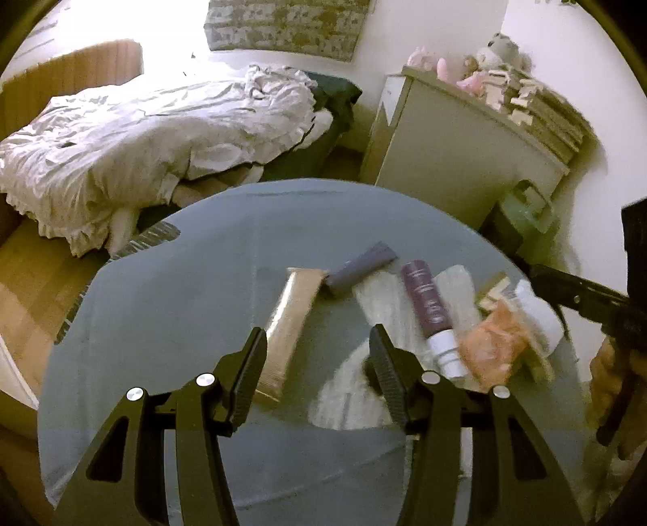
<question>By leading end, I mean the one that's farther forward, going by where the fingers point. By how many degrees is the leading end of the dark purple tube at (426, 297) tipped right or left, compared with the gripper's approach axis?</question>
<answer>4 degrees left.</answer>
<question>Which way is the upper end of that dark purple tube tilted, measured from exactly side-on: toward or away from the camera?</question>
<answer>Away.</answer>
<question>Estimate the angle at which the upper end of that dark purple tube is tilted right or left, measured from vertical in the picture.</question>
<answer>21 degrees left.</answer>
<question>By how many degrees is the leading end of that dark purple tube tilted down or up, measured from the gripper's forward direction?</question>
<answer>32 degrees up.</answer>
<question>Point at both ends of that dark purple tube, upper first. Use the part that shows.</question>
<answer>(411, 261) and (439, 333)</answer>
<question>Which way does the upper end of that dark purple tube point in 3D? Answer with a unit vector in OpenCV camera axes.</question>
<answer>[-0.07, -0.72, 0.69]</answer>
